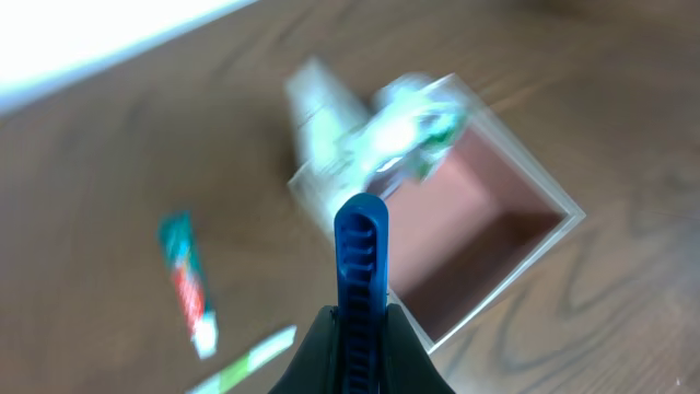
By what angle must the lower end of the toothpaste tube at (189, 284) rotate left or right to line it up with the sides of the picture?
turn it 16° left

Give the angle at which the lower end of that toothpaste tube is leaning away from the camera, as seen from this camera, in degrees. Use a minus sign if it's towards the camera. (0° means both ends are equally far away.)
-20

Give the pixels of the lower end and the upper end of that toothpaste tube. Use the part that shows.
(210, 355) and (169, 215)

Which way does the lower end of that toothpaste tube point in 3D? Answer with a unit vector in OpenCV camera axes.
x=0.43, y=0.82, z=-0.37

